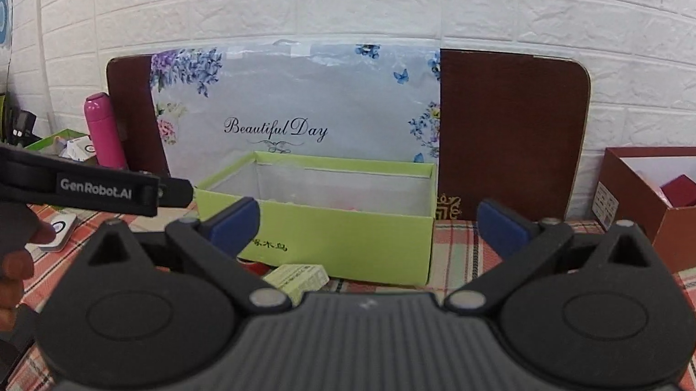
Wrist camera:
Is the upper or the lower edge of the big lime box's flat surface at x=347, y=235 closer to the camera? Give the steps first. Normal (right, down, forward): (-0.24, 0.45, -0.86)
Result: Upper.
